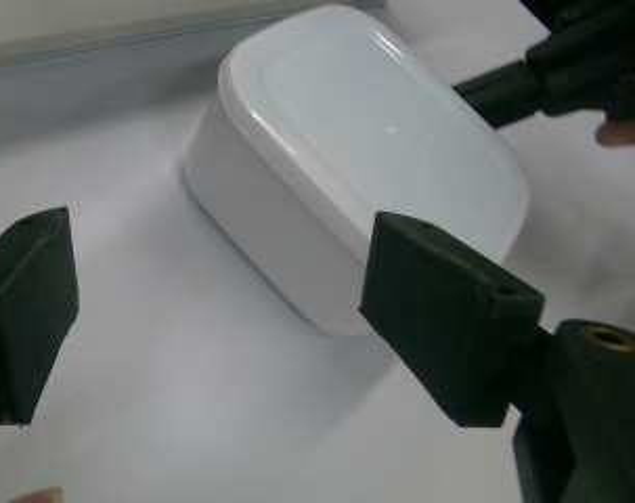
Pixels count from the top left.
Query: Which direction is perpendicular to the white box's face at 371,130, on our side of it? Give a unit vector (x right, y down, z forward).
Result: (0.57, -0.40, -0.72)
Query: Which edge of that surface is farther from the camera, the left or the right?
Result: The right edge
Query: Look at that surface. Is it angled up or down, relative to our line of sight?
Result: Up
